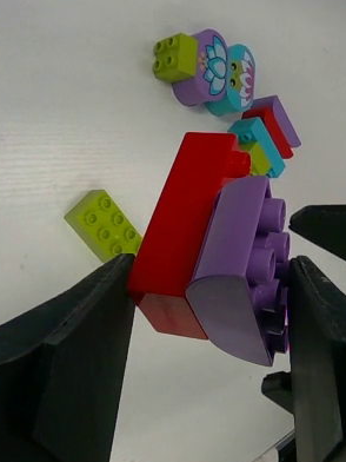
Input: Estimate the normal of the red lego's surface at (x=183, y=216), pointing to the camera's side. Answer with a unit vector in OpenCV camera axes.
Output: [-0.27, -0.58, -0.77]
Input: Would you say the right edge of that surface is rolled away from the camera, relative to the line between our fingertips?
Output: no
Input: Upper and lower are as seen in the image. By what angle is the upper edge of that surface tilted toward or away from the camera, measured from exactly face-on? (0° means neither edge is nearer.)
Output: away by 39 degrees
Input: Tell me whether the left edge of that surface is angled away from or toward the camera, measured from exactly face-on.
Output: away
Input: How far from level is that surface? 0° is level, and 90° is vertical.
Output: 67 degrees
